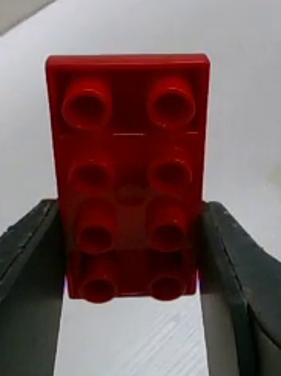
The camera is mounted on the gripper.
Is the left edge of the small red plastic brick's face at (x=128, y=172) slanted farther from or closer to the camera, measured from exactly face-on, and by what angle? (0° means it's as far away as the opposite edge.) Farther from the camera by 3°.
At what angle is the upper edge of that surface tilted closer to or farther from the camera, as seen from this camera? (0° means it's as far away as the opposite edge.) Closer to the camera by 28°.
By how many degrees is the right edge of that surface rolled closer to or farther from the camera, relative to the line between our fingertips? 0°.
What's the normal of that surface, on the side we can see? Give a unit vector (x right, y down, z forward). [-0.03, 0.50, -0.87]
